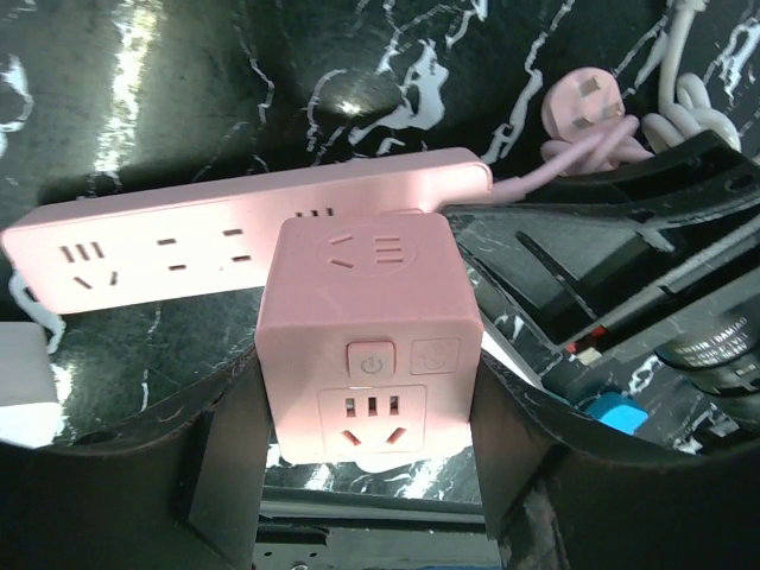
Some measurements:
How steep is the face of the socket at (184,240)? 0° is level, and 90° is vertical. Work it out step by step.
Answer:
Normal (right, down, forward): (0.09, 0.56, -0.82)
Up: (0.25, 0.52, -0.82)
Result: 10°
